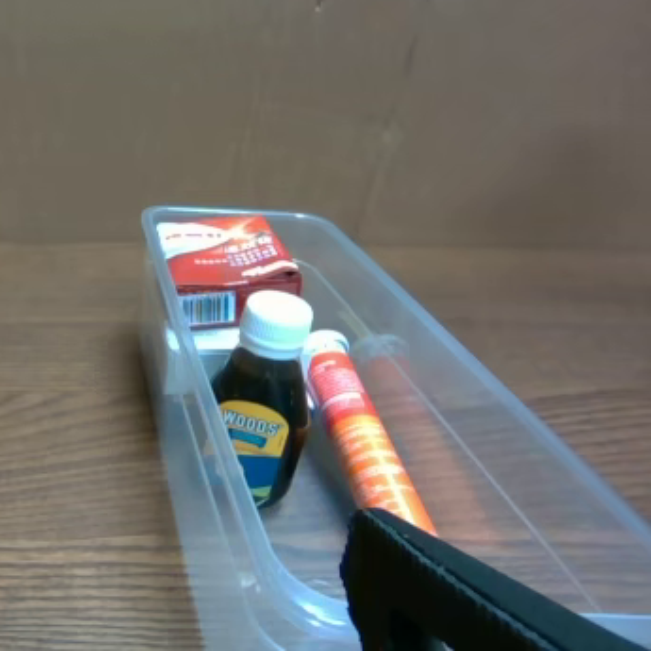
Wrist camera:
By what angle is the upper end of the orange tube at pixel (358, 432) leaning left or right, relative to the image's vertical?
Left by 26 deg.

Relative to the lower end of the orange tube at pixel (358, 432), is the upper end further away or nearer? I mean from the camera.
Further away.

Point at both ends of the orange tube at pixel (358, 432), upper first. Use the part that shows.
(310, 334) and (411, 541)

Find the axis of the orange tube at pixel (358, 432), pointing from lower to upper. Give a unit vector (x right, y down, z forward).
(-0.32, -0.68, 0.66)

